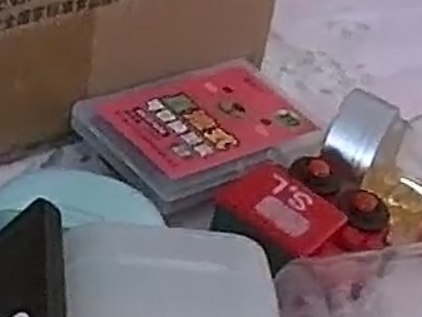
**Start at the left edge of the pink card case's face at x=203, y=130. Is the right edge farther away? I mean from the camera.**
yes

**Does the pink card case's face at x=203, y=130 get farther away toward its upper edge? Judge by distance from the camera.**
yes

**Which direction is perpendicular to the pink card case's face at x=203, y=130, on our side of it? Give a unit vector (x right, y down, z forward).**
[0.25, -0.77, -0.59]

